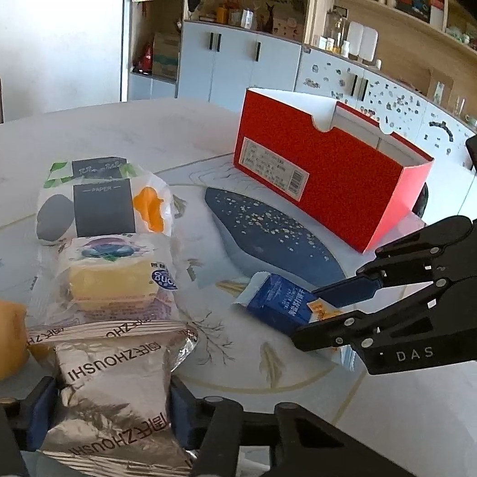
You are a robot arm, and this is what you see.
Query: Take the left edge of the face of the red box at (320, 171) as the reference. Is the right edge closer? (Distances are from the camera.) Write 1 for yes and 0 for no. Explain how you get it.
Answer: Normal (right, down, forward): (-0.64, 0.26, -0.72)
Result: 1
